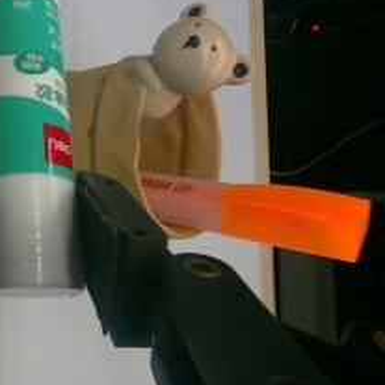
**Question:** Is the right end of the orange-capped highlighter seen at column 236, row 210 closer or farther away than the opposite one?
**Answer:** closer

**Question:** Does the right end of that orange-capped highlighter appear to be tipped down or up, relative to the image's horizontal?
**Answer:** down

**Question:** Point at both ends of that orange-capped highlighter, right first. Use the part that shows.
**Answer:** column 365, row 232 and column 136, row 192

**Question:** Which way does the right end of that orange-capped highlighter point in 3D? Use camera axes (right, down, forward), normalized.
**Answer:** x=0.92, y=0.16, z=-0.37

